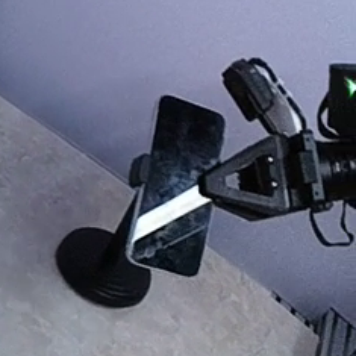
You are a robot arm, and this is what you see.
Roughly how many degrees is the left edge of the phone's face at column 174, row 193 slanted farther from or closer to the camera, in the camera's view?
23 degrees closer to the camera

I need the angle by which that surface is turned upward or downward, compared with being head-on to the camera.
8 degrees upward

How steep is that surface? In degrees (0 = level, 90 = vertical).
46 degrees

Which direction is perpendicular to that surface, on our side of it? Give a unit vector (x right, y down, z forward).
x=0.39, y=-0.15, z=-0.91

